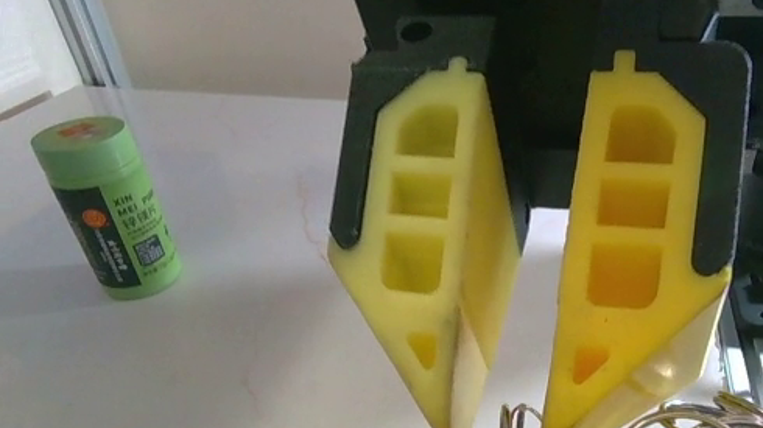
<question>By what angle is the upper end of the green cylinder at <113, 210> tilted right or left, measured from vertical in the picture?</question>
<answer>22° left</answer>
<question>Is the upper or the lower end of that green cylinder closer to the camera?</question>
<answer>the upper end</answer>
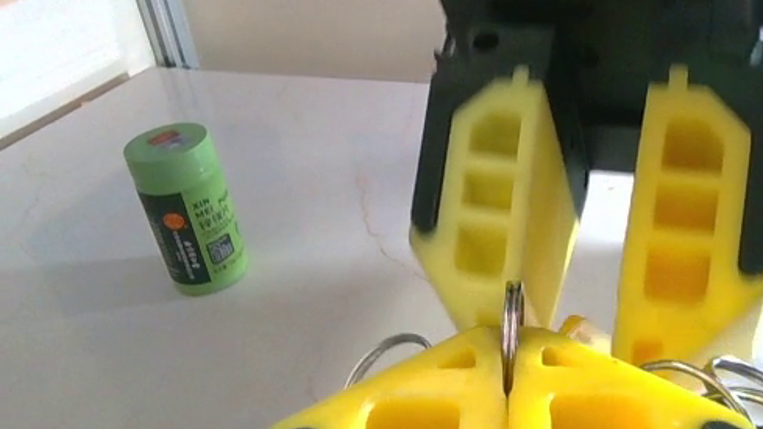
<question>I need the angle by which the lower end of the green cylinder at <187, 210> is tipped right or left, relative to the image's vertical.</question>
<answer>19° right</answer>
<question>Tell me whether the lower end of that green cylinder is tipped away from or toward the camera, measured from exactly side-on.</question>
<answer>away from the camera</answer>
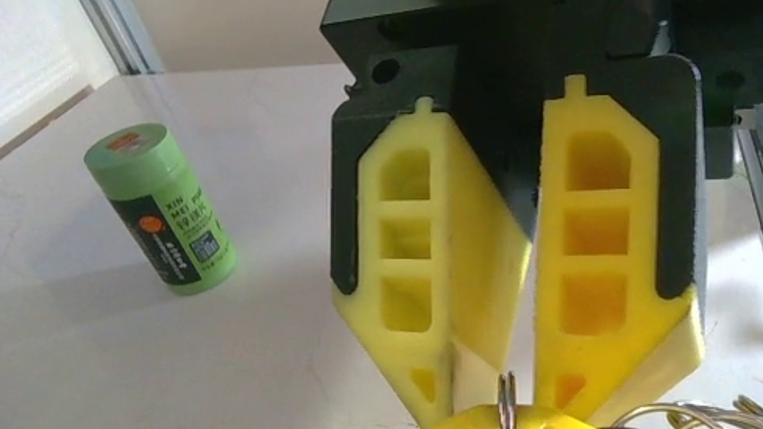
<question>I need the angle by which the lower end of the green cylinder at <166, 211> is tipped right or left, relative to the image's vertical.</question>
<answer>31° right</answer>
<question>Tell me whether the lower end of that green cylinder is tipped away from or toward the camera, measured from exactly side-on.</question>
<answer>away from the camera</answer>
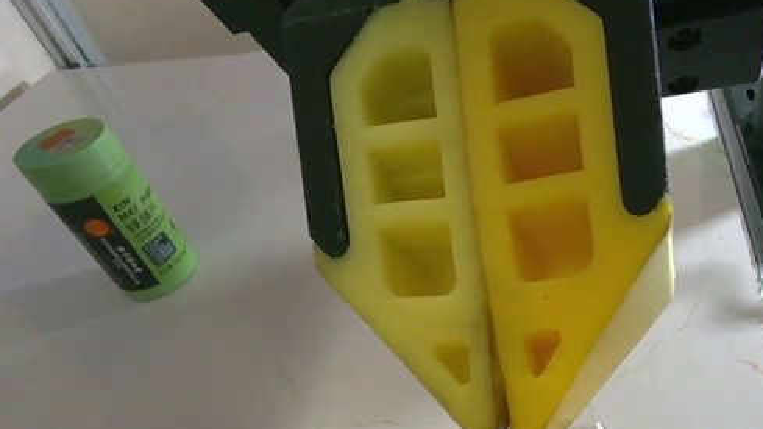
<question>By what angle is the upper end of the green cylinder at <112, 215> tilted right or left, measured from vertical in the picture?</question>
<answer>37° left</answer>
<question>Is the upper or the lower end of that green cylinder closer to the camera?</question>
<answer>the upper end</answer>
